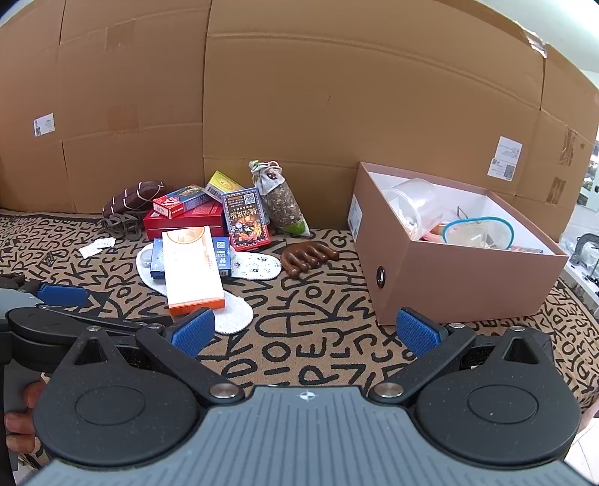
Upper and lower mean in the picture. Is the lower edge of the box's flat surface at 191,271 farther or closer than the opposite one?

closer

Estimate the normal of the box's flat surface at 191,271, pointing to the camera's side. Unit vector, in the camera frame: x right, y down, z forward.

x=0.18, y=-0.64, z=-0.75

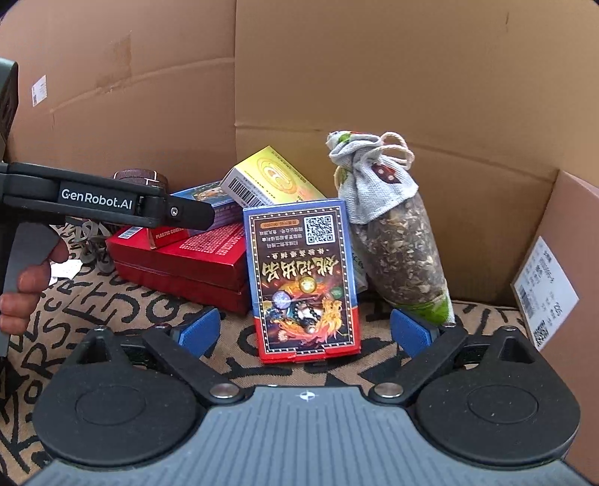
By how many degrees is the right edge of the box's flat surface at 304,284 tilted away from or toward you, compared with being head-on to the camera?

toward by 1°

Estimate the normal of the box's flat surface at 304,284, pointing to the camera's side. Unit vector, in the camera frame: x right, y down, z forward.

x=-0.04, y=-0.09, z=-1.00

